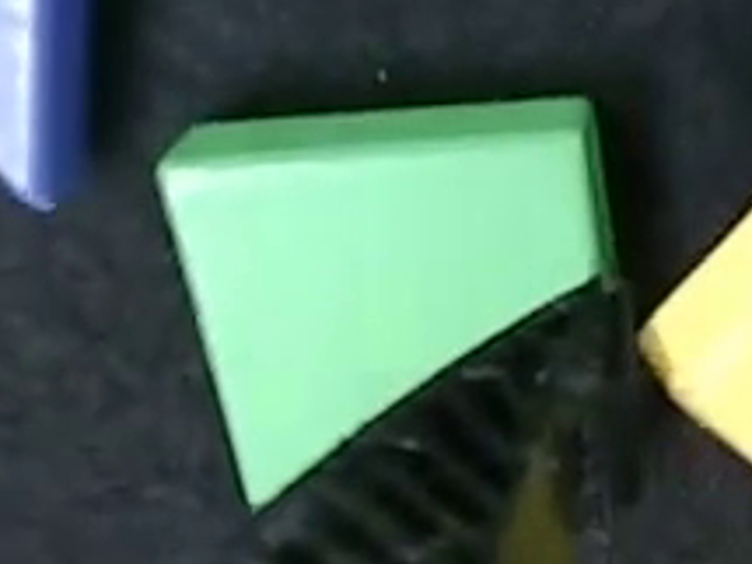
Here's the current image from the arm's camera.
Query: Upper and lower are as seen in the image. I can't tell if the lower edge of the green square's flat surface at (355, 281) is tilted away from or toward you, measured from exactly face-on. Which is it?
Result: away
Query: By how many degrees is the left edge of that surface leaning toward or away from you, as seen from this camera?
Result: away by 16°
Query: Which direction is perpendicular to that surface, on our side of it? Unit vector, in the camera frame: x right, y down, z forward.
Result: x=-0.23, y=0.51, z=-0.83
